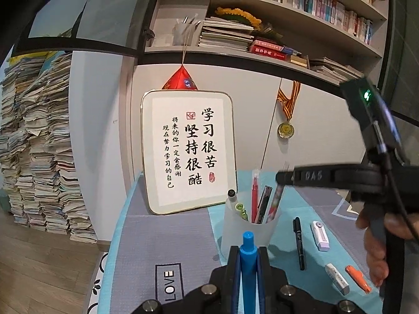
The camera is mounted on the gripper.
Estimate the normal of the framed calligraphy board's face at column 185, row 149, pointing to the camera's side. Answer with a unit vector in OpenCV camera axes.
x=0.36, y=-0.06, z=-0.93
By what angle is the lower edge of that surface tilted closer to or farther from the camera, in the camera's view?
Closer by 6°.
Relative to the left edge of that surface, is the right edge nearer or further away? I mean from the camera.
Further away.
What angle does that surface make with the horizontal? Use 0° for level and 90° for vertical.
65°.
